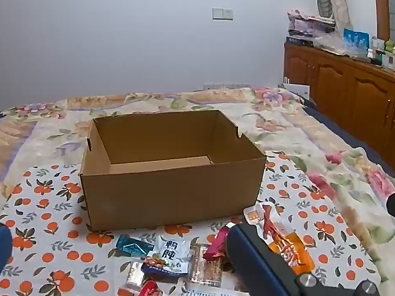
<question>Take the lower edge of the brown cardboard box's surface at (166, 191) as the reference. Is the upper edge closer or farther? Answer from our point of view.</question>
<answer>Closer</answer>
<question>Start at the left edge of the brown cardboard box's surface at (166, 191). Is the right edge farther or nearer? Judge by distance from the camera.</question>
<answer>Farther</answer>
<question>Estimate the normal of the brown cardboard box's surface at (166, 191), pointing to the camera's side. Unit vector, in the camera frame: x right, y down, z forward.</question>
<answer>(0.29, 0.50, -0.82)</answer>
